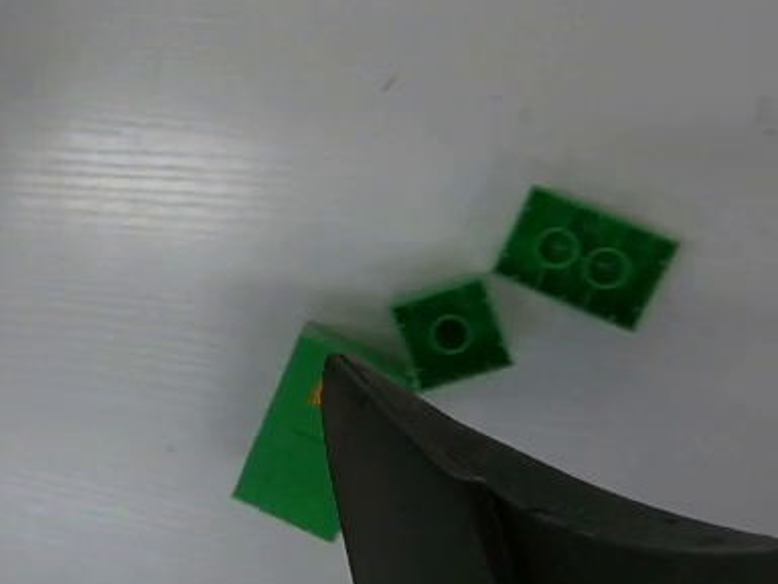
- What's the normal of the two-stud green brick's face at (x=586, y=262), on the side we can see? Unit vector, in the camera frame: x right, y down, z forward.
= x=0.01, y=0.08, z=-1.00
